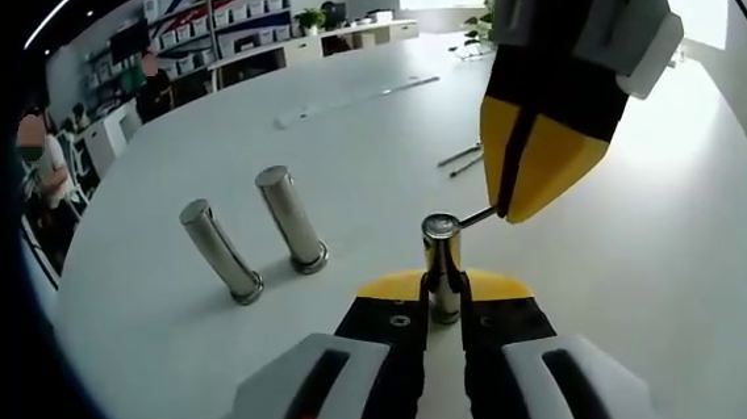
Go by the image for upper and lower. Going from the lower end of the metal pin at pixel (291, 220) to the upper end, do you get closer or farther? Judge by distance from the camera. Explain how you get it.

Ends: upper (269, 167); lower (318, 271)
Axis, lower to upper (right, down, forward): [-0.18, -0.75, -0.63]
Result: Closer.

